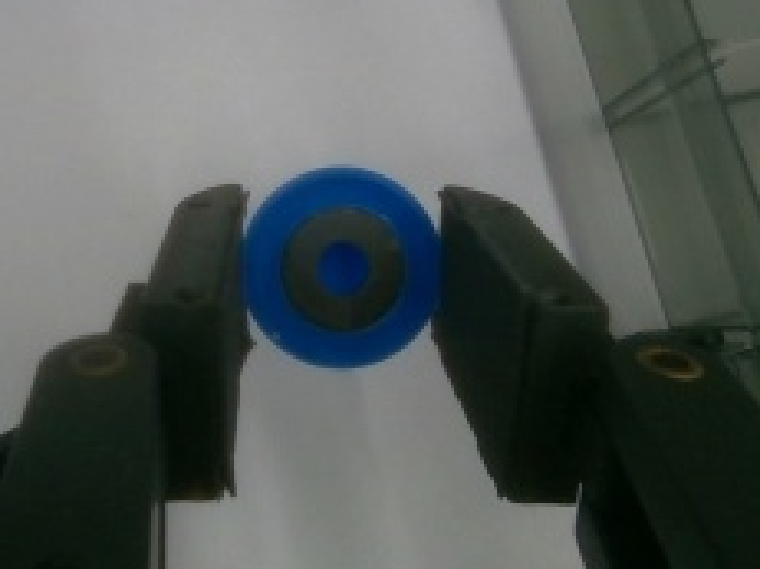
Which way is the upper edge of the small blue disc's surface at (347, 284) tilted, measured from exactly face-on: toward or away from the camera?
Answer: toward
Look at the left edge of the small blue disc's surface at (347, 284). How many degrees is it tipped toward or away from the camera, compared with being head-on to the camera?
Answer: toward by 5°
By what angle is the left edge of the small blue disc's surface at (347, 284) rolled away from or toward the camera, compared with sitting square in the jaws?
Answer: away by 1°
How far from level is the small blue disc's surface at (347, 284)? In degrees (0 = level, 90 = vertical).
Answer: 16°
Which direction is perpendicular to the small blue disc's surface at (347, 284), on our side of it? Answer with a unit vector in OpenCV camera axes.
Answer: x=0.13, y=0.21, z=-0.97
